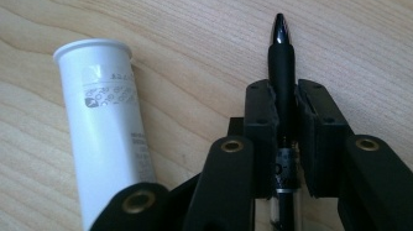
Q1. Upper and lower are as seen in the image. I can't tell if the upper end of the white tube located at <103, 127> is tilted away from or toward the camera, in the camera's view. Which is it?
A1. Away from the camera

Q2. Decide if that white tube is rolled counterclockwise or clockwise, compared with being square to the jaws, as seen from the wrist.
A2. Counterclockwise

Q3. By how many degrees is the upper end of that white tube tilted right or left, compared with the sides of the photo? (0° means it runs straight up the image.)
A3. Left by 10°

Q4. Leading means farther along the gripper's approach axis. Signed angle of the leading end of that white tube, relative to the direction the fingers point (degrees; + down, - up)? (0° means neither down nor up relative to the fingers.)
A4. -61

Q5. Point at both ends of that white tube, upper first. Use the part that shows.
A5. <89, 38> and <119, 218>

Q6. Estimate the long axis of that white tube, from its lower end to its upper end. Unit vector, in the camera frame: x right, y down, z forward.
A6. x=-0.24, y=-0.96, z=0.13

